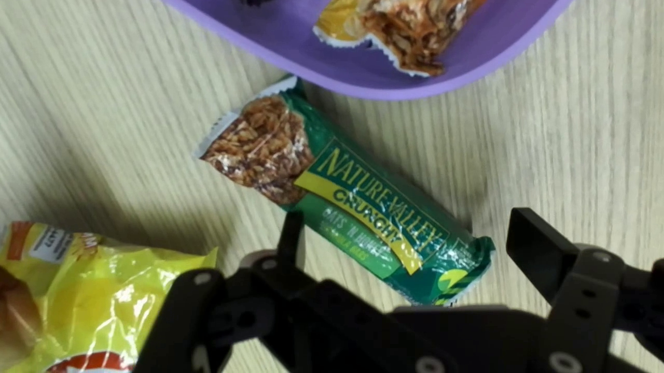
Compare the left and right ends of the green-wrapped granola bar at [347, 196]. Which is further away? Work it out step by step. Ends: right [470, 291]; left [228, 104]
Axis, left to right (right, down, forward): x=0.77, y=0.60, z=0.20
Result: The right end.
